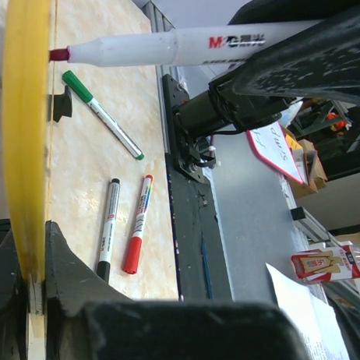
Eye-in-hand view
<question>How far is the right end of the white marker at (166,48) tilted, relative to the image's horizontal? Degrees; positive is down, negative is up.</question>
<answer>-5</answer>
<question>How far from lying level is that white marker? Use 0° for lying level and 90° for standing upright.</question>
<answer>44°</answer>
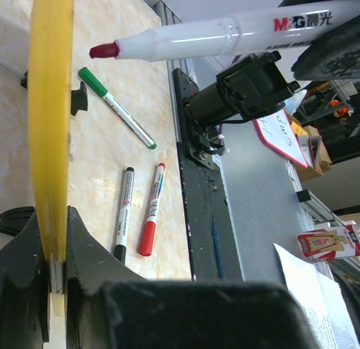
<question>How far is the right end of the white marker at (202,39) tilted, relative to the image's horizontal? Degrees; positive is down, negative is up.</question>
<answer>-7</answer>
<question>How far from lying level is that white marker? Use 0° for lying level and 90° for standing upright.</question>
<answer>39°</answer>
